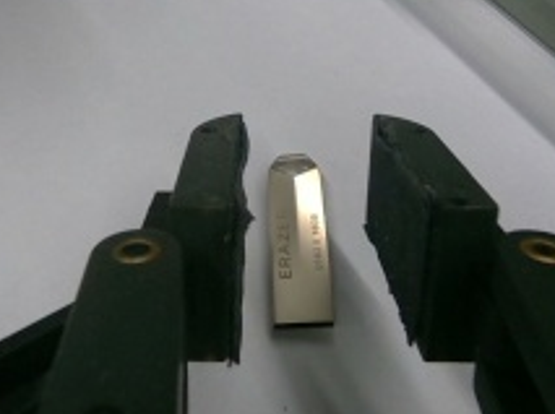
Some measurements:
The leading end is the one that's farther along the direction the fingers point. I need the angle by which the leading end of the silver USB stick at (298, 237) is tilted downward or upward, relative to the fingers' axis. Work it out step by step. Ends: upper (294, 154); lower (302, 325)
Axis, lower to upper (right, down, forward): x=-0.02, y=-0.90, z=0.43
Fingers: x=-0.03, y=-0.44, z=0.90
Result: Upward by 38 deg
